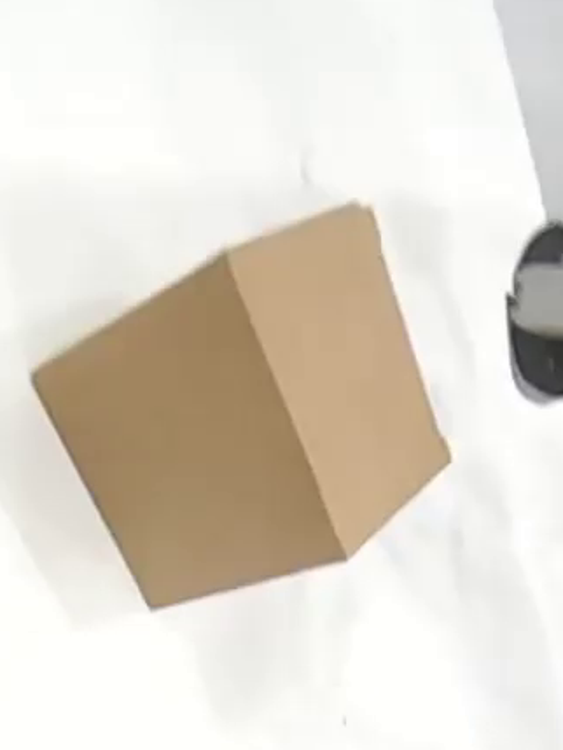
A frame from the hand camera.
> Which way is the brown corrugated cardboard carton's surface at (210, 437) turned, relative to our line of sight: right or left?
Left.
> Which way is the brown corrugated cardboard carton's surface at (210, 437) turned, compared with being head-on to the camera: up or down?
Down.
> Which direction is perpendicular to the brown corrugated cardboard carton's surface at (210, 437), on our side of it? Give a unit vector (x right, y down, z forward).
(-0.42, 0.25, -0.87)
